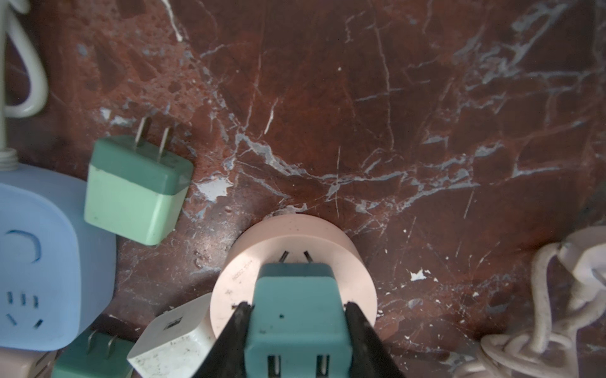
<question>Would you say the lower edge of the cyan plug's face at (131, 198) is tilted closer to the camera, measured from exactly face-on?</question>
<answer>No.</answer>
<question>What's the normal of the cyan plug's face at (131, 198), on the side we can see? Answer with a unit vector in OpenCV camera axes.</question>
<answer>[0.07, 0.29, -0.96]</answer>
